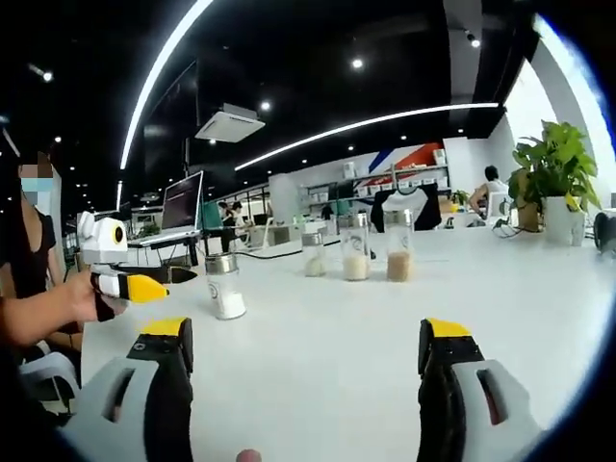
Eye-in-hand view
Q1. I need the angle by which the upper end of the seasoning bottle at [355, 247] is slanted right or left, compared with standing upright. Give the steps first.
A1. Ends: upper [352, 214]; lower [357, 280]
Axis, lower to upper (right, down, forward): [-0.10, -0.99, -0.06]
Up: [-0.11, -0.99, -0.06]
Result: 0 degrees

